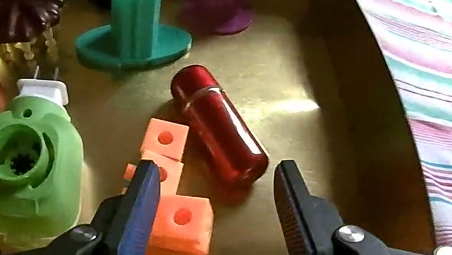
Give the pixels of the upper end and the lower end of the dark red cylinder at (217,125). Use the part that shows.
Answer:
(184,67) and (251,183)
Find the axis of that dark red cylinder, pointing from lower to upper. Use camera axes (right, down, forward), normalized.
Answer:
x=-0.47, y=-0.80, z=0.36
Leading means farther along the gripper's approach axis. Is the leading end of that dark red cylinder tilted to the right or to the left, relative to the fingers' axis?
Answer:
to the left
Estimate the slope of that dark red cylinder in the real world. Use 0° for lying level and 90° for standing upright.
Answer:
4 degrees
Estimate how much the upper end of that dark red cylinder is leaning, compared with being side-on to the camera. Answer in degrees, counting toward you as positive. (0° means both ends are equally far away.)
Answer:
-23
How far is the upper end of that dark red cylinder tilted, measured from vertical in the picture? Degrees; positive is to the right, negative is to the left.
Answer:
-30
